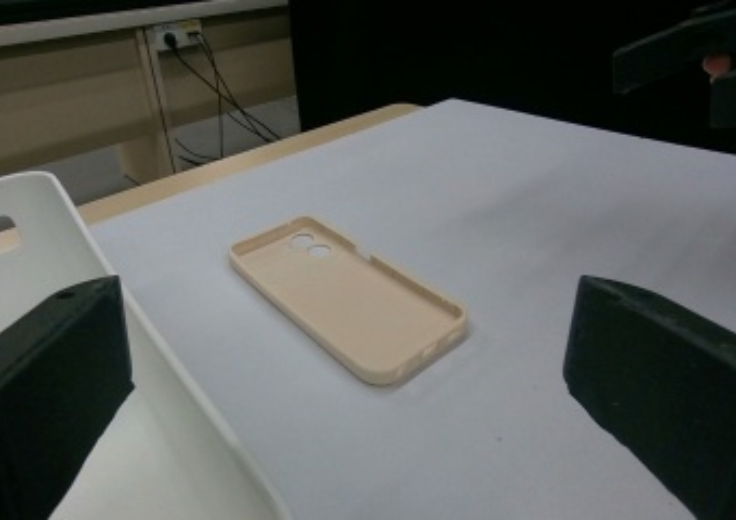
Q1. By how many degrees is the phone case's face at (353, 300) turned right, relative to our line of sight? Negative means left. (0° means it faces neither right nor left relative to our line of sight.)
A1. 2

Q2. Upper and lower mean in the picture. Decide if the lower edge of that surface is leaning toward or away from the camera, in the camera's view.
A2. toward

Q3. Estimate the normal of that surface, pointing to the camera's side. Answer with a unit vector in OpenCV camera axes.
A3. x=0.03, y=-0.85, z=-0.53

